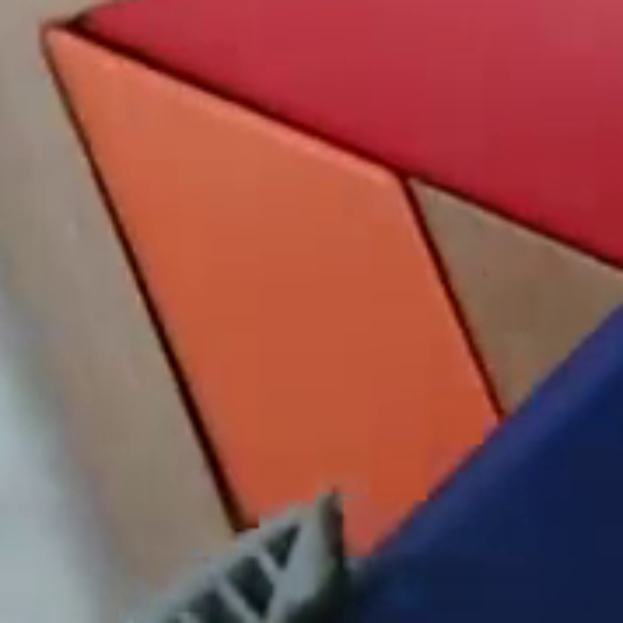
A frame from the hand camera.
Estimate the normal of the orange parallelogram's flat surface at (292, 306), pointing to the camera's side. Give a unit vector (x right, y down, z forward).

x=0.03, y=-0.01, z=-1.00

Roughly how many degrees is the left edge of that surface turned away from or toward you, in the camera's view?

1 degree toward

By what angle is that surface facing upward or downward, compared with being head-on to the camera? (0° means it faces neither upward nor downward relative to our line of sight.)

1 degree up

